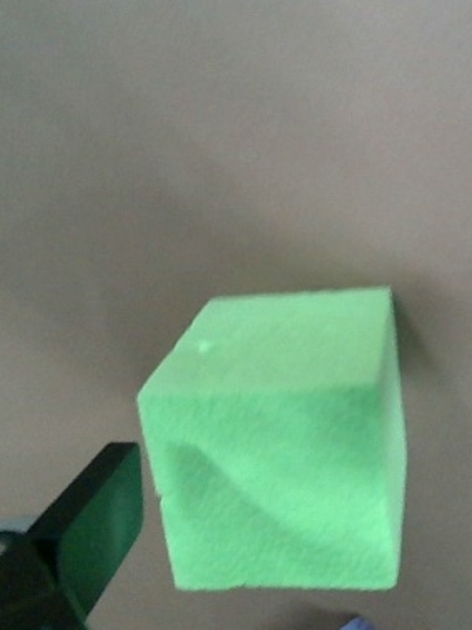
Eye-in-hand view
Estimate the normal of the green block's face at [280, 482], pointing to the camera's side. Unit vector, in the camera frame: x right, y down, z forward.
x=-0.26, y=0.36, z=-0.90
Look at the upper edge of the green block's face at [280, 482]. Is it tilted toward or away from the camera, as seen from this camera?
toward
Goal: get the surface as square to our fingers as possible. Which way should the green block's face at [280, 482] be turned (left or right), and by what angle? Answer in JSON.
{"turn": "right", "degrees": 4}
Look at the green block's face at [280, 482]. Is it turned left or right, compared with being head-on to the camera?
left
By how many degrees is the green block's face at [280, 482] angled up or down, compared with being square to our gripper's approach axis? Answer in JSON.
{"direction": "down", "degrees": 9}
